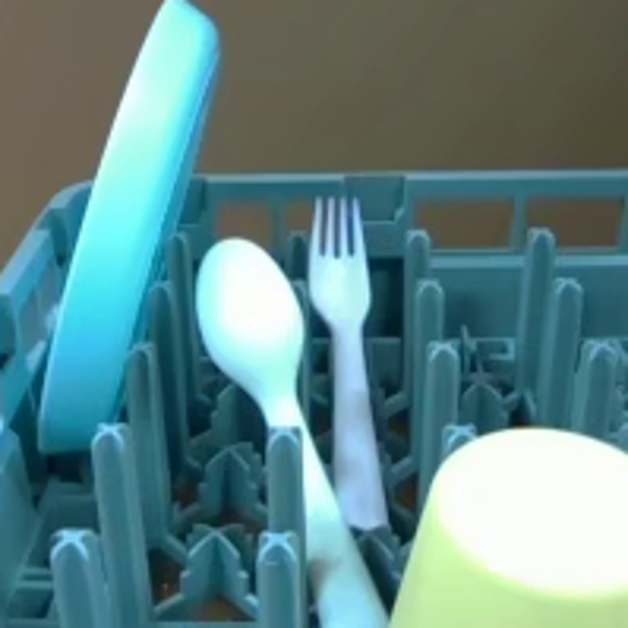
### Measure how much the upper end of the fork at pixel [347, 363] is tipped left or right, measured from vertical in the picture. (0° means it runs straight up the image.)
5 degrees left.

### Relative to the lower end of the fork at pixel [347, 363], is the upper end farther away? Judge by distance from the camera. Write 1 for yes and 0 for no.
1

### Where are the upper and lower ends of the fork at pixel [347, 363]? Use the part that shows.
[333, 199] and [361, 529]

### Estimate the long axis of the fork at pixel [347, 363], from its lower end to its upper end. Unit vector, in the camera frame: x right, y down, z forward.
[-0.06, -0.88, 0.46]

